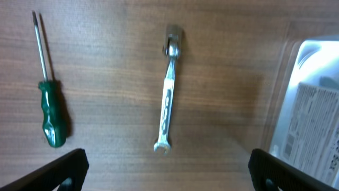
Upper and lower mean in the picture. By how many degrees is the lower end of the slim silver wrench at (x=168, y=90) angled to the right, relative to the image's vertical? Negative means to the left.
-5
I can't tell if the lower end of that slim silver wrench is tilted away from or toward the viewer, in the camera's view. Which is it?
Away.
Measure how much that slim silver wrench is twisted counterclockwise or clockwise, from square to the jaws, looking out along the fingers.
CW by 5°.
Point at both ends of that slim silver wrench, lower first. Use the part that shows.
(x=162, y=153) and (x=174, y=25)
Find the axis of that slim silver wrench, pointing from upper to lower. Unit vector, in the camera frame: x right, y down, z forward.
(-0.09, 0.90, 0.43)
